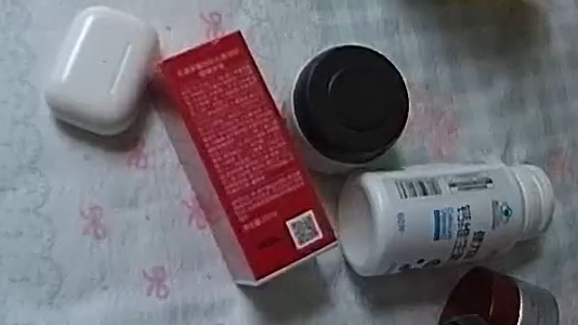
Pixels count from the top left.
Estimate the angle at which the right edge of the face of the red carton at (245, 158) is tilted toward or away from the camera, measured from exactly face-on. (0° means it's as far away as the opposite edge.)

away from the camera by 14 degrees

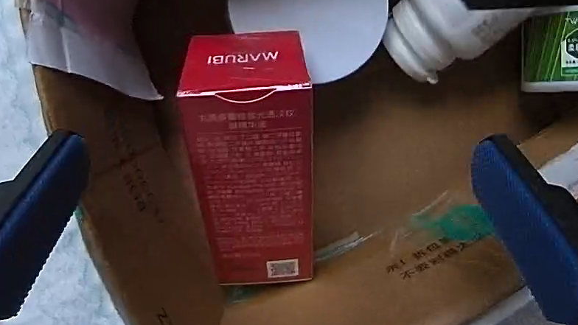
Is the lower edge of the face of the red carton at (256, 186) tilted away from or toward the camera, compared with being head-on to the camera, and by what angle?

away from the camera by 43 degrees

